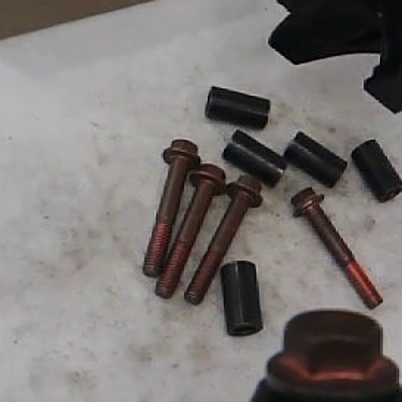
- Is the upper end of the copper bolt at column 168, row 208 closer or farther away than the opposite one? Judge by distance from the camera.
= farther away
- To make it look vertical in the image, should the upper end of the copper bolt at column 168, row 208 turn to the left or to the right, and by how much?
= turn it 15° to the left
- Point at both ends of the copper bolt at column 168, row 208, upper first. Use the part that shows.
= column 186, row 140 and column 149, row 276
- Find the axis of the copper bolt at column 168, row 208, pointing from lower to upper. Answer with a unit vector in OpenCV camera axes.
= x=0.22, y=-0.87, z=0.45
